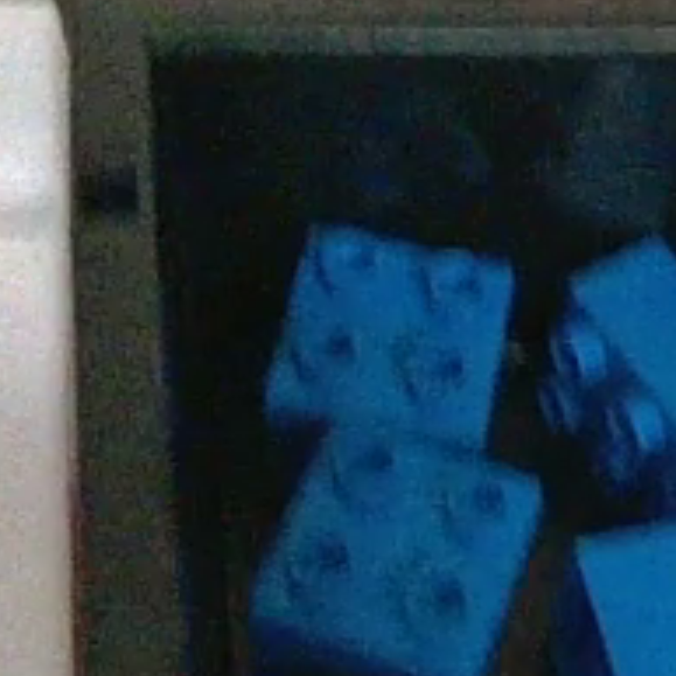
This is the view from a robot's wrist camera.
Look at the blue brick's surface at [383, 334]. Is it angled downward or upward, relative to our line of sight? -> Up.
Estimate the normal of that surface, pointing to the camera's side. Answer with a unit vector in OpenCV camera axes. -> (0.10, -0.53, -0.84)
